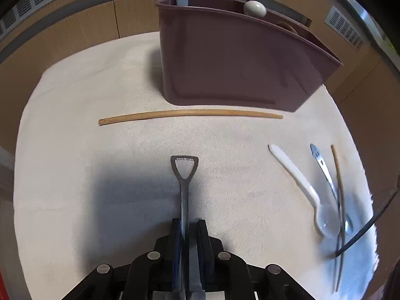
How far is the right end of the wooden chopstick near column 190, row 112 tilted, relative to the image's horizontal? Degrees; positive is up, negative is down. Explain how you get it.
Ends: right column 283, row 117; left column 98, row 123
Result: 2
